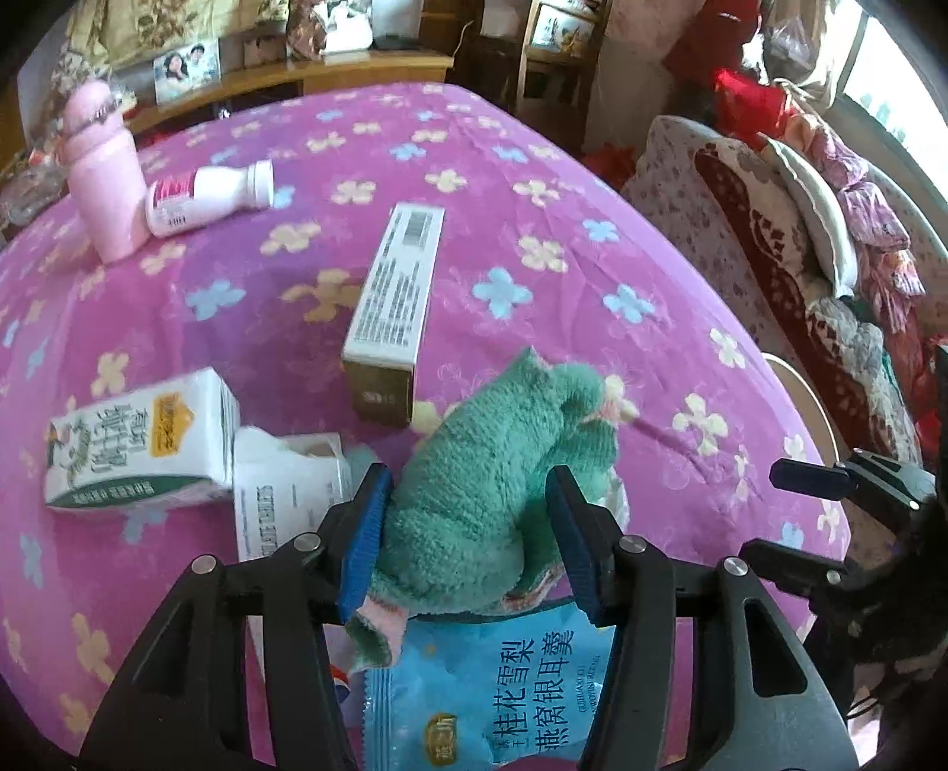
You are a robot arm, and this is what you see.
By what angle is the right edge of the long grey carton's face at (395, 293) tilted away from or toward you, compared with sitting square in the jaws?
9° away from me
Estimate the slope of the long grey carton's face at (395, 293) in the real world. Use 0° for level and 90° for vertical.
1°
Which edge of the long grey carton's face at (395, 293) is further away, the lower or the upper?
the upper edge
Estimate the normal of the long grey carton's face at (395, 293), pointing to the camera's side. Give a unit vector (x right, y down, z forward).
(0.19, -0.50, -0.84)
